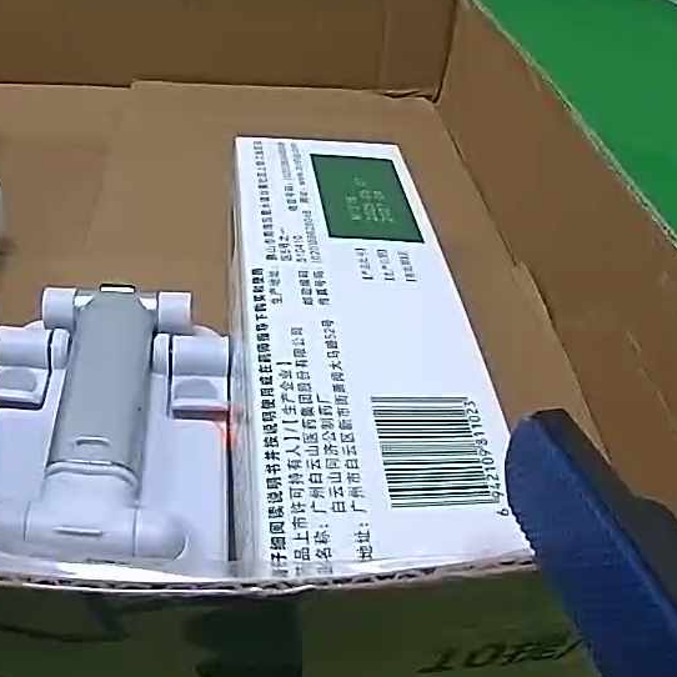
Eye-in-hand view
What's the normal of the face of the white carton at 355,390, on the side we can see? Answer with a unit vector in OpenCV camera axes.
x=0.13, y=-0.74, z=-0.66
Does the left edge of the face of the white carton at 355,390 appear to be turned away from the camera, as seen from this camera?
nope
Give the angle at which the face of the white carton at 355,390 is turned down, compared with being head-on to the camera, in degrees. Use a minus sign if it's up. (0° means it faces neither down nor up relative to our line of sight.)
-44
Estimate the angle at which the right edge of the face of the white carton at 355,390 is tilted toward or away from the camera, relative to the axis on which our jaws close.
0 degrees
